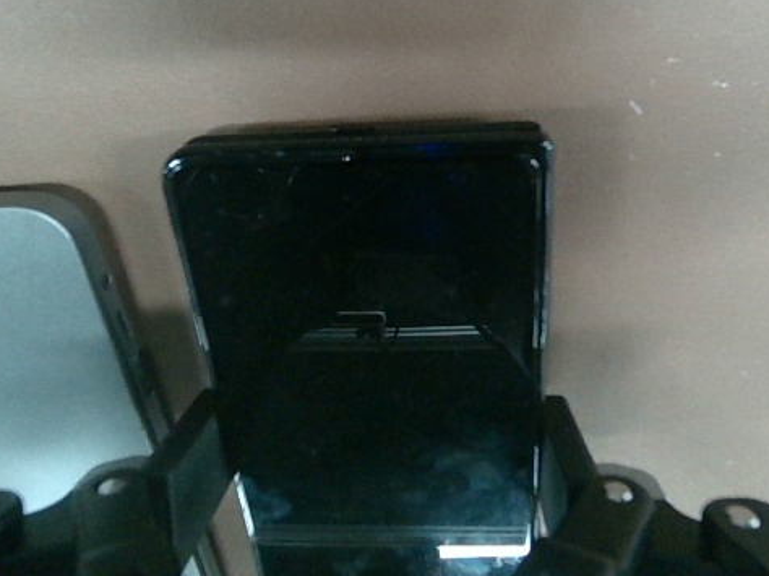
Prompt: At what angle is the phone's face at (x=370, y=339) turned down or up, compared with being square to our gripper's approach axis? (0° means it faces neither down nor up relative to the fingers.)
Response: Down by 16°.

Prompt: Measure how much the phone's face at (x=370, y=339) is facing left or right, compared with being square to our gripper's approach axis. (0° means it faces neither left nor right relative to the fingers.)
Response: Left by 2°.

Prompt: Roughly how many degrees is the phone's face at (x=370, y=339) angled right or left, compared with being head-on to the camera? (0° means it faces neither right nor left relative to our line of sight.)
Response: Left by 7°.

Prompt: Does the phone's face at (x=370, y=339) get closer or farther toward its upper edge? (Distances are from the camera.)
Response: Closer.

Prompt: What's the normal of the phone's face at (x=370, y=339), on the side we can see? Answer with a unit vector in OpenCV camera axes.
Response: x=-0.08, y=0.52, z=-0.85

